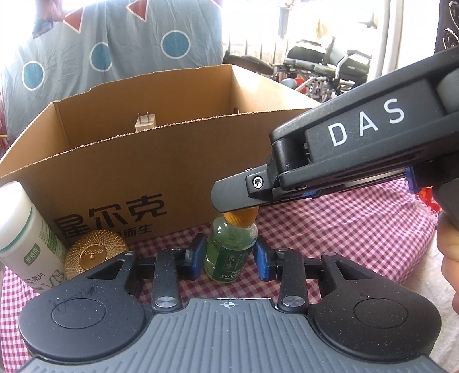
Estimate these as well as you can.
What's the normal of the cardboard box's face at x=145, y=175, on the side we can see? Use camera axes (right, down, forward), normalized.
(0.38, 0.64, -0.67)
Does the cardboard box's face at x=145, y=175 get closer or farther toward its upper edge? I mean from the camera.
Closer.
